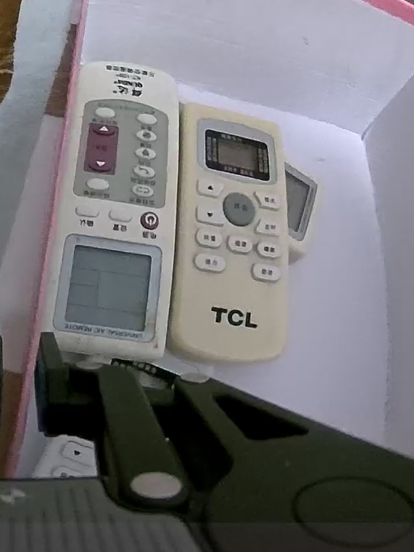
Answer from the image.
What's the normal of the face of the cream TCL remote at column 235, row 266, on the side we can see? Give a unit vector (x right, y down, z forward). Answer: x=0.42, y=-0.24, z=-0.88
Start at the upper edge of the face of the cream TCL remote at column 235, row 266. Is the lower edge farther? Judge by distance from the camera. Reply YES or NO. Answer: NO
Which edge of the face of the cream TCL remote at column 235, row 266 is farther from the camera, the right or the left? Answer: right
